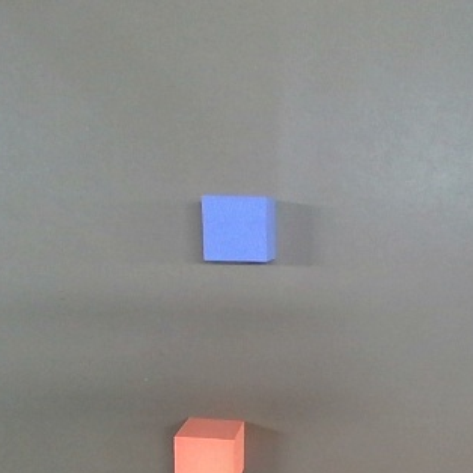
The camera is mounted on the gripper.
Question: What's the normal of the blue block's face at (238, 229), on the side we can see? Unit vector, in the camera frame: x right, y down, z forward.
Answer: [-0.18, 0.04, -0.98]

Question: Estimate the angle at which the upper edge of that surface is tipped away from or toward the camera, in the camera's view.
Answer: 2 degrees toward

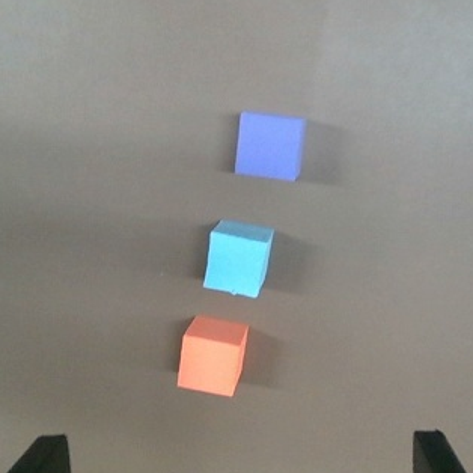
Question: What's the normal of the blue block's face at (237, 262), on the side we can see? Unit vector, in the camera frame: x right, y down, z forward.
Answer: [-0.26, 0.22, -0.94]

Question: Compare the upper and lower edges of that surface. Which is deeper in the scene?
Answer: lower

